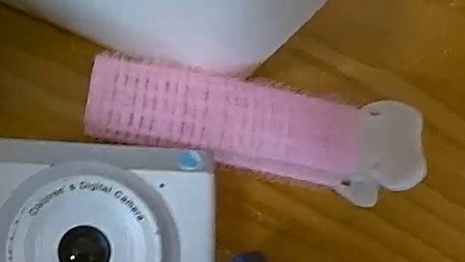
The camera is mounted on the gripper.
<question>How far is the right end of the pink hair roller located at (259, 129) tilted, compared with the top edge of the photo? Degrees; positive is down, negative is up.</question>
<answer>13</answer>
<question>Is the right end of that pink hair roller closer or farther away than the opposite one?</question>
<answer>farther away</answer>
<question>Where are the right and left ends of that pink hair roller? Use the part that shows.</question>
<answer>(426, 171) and (88, 90)</answer>
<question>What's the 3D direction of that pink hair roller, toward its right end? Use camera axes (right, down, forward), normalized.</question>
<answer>[0.95, 0.21, 0.25]</answer>
